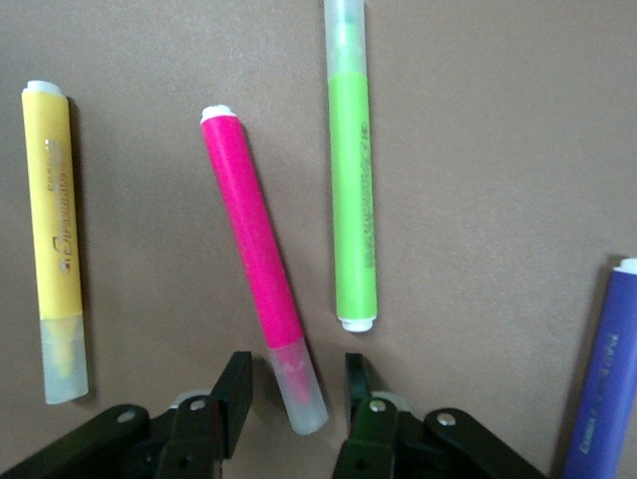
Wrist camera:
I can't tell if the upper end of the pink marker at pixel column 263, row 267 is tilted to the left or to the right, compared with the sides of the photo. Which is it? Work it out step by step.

Ends: upper column 217, row 105; lower column 311, row 433
Result: to the left

